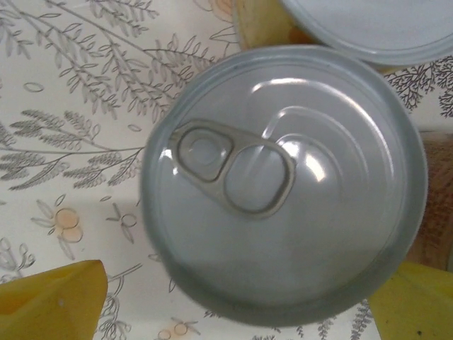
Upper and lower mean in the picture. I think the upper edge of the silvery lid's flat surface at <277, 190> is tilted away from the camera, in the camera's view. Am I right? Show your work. Normal (right, down, forward): x=0.03, y=0.15, z=-0.99
Result: no
